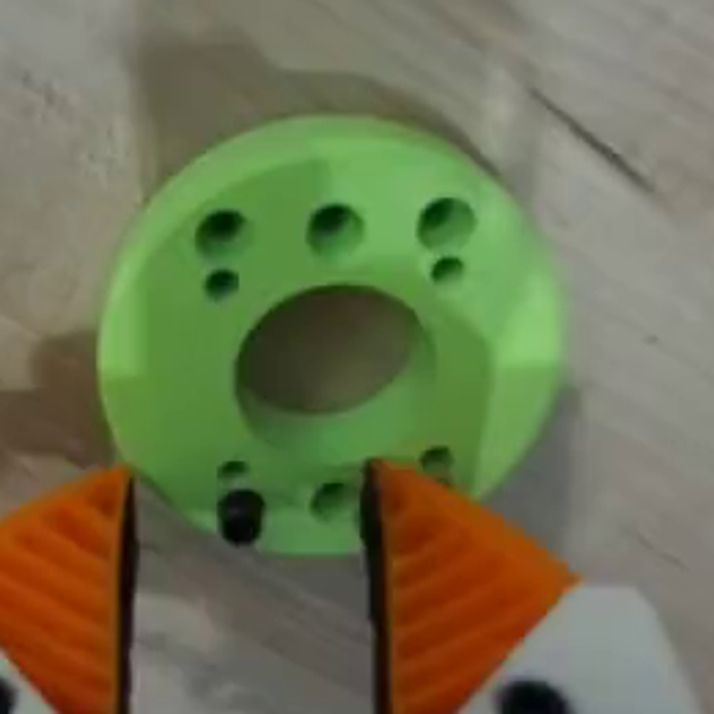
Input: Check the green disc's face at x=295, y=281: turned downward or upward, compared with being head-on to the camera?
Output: Down
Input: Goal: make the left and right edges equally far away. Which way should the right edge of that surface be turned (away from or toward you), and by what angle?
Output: Turn it 6 deg toward me
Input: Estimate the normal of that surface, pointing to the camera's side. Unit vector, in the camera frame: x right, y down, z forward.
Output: [0.15, 0.45, -0.88]
